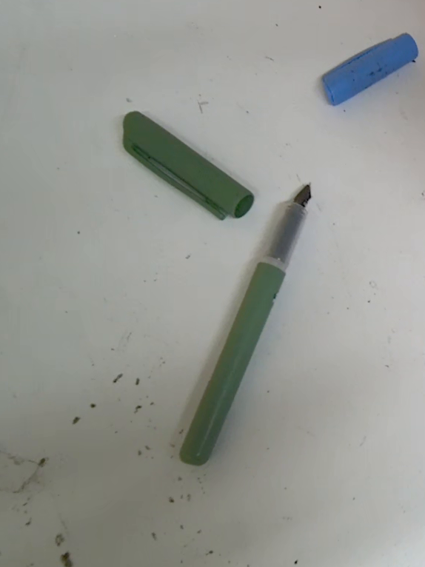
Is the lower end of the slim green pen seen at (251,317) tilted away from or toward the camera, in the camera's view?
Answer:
toward
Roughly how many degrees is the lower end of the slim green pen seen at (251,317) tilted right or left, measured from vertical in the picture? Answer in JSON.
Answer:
{"direction": "left", "degrees": 23}
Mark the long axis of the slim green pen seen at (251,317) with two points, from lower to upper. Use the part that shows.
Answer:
(189,463) and (307,185)
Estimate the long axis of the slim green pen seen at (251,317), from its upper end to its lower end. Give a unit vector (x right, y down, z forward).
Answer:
(-0.39, 0.88, -0.26)
